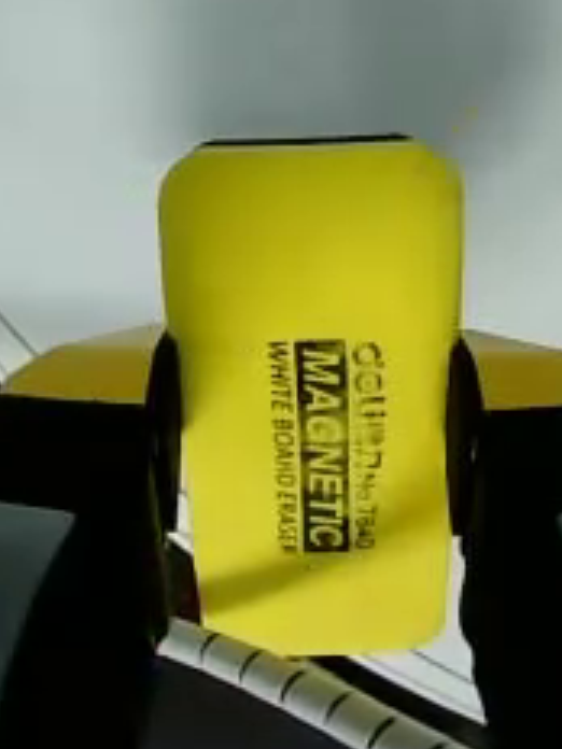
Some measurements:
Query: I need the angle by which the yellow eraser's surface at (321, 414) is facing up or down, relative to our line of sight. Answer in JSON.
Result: {"direction": "down", "degrees": 24}
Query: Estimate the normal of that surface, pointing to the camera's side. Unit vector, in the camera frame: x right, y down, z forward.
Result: x=-0.05, y=0.35, z=-0.94
